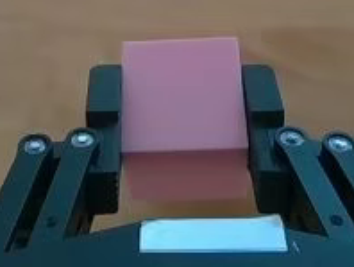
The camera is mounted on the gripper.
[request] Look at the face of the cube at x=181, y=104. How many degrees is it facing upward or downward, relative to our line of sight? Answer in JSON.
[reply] {"direction": "up", "degrees": 32}
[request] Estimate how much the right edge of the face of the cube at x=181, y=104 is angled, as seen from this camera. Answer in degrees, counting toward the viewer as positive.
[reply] 4
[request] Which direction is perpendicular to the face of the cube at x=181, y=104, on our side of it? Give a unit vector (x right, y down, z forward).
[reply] [-0.06, -0.50, -0.86]
